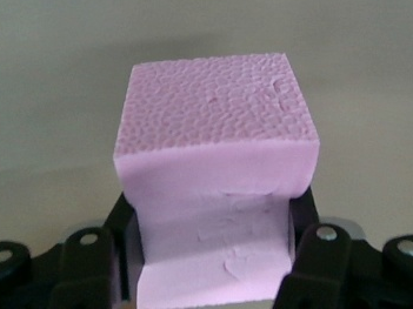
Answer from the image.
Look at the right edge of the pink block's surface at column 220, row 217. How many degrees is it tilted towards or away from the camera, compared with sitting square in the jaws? away by 5 deg
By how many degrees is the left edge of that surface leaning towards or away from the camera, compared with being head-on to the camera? towards by 4 deg
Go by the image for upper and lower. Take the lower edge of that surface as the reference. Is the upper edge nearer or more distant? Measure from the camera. nearer
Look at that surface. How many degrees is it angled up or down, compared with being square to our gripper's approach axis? down by 12 deg
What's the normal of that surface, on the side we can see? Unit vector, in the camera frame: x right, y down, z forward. [0.02, 0.56, -0.83]
